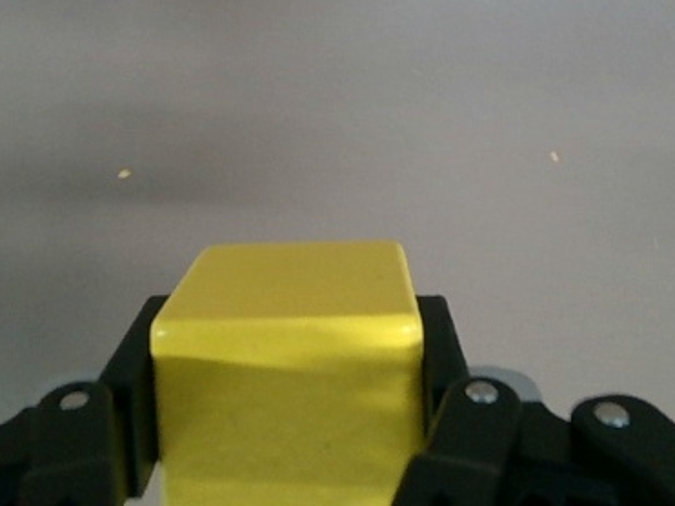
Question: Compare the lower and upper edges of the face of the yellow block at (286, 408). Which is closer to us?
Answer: the upper edge

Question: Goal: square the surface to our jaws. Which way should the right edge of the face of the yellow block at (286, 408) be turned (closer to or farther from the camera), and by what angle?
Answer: turn it 4 deg farther from the camera

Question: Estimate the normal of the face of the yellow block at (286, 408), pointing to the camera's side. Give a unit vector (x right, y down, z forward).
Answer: [-0.07, 0.31, -0.95]

